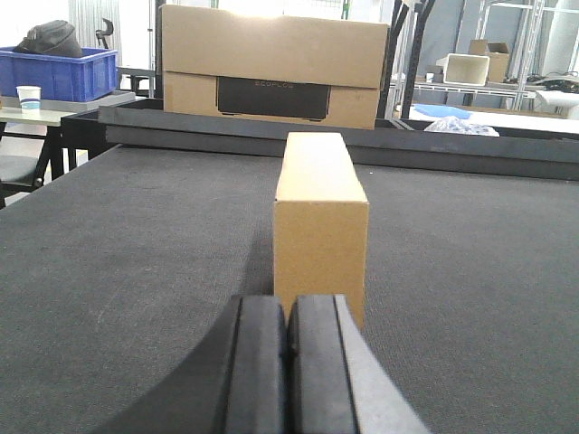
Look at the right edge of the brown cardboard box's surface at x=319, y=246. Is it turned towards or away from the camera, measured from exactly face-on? Away from the camera.
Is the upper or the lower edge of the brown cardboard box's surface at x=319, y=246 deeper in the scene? The lower edge.
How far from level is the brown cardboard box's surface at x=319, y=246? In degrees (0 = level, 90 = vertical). 89 deg.
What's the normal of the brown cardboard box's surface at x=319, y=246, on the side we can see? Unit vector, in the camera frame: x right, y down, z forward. x=0.08, y=0.39, z=-0.92
